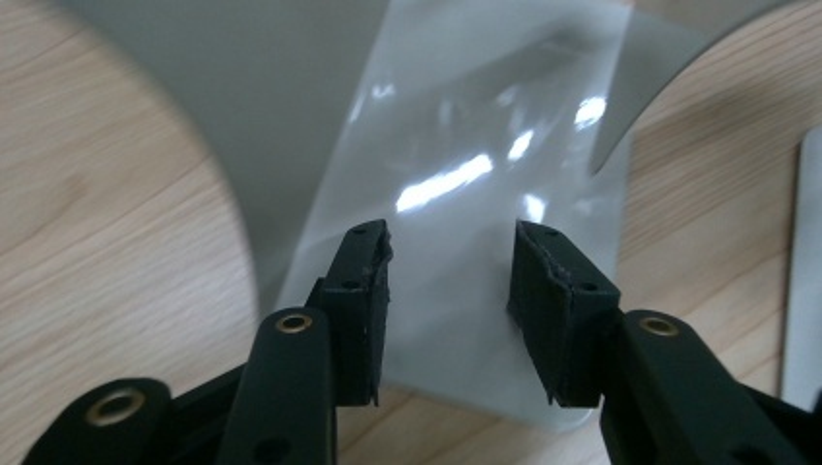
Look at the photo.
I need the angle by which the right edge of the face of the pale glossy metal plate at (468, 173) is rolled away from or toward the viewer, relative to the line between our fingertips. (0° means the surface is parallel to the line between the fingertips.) 0 degrees
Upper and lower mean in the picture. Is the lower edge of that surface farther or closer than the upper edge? Closer
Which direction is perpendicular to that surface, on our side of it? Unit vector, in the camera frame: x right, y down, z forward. (0.00, -0.32, -0.95)
